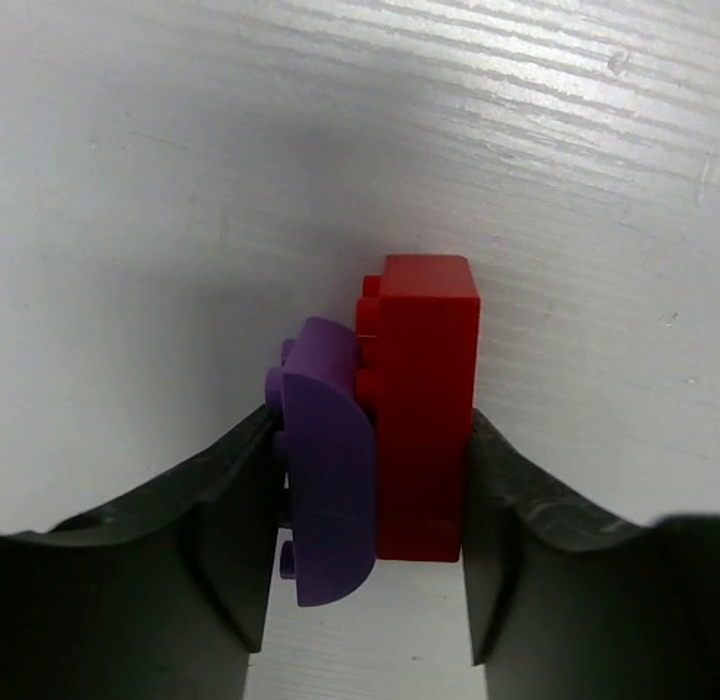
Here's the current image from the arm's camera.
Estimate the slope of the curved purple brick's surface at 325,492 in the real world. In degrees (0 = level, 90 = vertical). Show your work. Normal (right, down, forward): [-0.07, 0.38, -0.92]
Up: [-0.05, 0.39, -0.92]
Result: 1 deg
